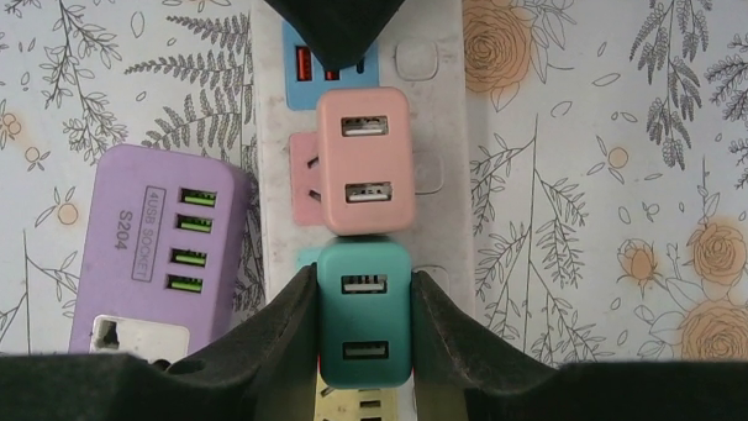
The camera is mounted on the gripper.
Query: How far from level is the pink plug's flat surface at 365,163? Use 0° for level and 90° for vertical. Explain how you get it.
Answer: Normal (right, down, forward): [0.07, -0.04, -1.00]
Up: [0.08, 0.00, -1.00]
Result: 2°
